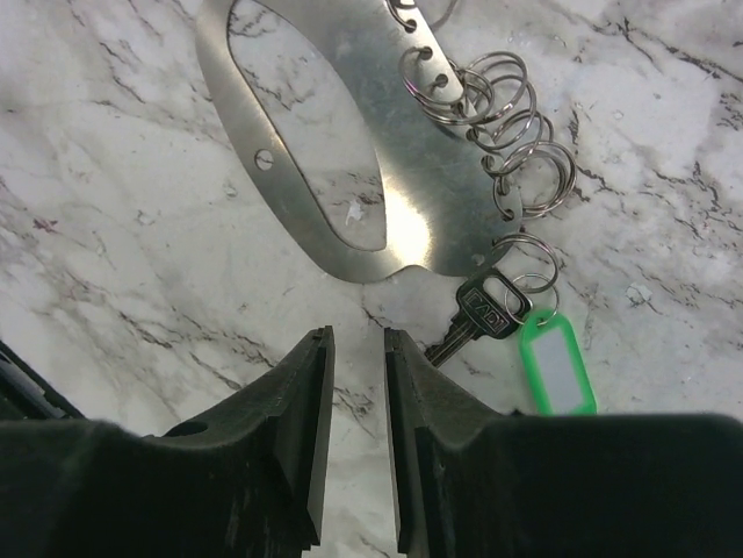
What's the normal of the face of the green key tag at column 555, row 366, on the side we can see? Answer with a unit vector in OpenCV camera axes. (-0.20, 0.19, -0.96)
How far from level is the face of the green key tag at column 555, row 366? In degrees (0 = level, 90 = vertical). 4 degrees.
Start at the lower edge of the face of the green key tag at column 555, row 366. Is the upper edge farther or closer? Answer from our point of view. Closer.
